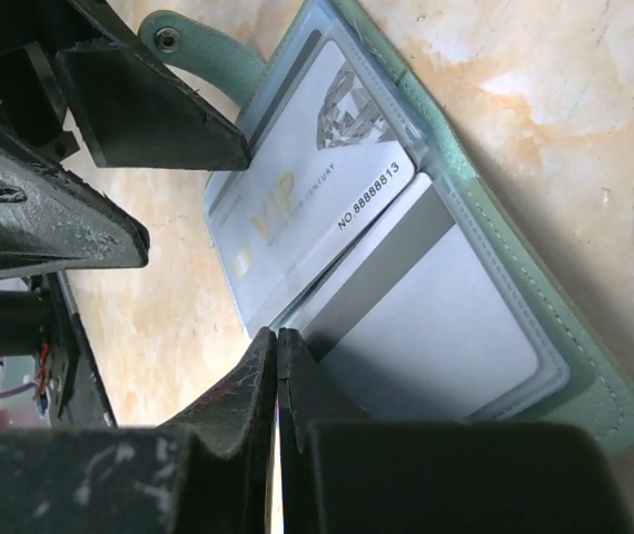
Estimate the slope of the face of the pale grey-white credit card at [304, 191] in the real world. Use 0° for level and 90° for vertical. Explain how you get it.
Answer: Normal (right, down, forward): x=-0.74, y=-0.08, z=-0.67
Up: x=-0.77, y=-0.05, z=-0.64
Result: 3 degrees.
